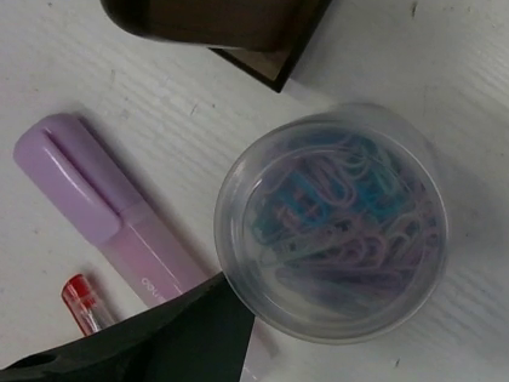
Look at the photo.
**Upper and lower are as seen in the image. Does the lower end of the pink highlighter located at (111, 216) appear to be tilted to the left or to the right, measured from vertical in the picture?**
to the right

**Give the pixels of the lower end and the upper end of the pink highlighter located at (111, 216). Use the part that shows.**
(180, 299) and (34, 123)

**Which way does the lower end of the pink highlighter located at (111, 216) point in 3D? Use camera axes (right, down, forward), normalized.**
(0.58, 0.81, 0.06)

